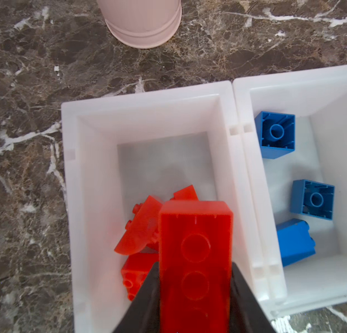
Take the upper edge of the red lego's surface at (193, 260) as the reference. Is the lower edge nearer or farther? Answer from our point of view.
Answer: Farther.
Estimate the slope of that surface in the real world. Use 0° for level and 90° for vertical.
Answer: 13 degrees.
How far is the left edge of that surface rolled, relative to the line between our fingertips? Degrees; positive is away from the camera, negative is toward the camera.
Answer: -2
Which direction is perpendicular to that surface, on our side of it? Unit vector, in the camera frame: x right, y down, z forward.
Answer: (-0.06, 0.10, -0.99)
